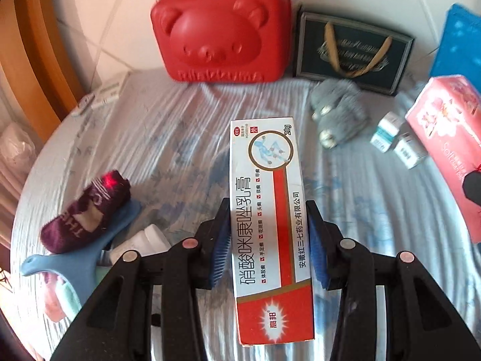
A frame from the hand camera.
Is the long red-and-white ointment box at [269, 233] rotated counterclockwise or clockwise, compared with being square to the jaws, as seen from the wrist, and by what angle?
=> 2° counterclockwise
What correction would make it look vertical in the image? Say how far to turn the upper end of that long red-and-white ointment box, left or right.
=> turn it 2° right
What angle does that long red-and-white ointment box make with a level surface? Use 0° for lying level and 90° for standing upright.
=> 14°
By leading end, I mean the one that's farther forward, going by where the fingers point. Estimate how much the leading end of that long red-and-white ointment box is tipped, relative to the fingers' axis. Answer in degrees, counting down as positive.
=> -50
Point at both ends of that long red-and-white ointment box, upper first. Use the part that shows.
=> [265, 118] and [273, 345]
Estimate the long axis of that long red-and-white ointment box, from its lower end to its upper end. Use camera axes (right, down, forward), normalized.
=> [0.02, -0.96, 0.30]
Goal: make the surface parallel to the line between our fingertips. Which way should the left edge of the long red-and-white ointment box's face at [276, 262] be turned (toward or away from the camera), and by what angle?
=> turn it 2° away from the camera
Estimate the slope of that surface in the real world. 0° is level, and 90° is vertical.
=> 16°
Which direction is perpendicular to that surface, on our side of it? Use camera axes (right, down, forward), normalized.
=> [-0.08, -0.27, -0.96]
